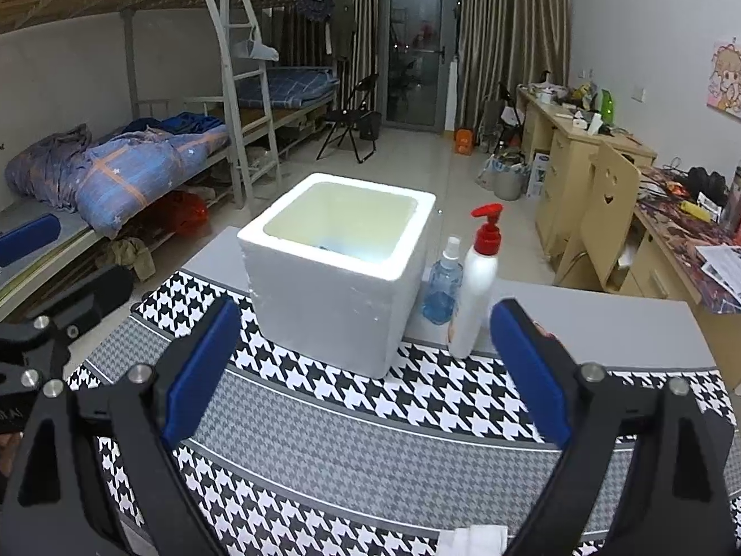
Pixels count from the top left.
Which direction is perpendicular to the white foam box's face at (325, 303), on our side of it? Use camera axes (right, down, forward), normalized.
[-0.34, 0.59, -0.73]
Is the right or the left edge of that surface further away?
Left
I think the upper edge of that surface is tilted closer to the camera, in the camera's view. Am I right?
Yes
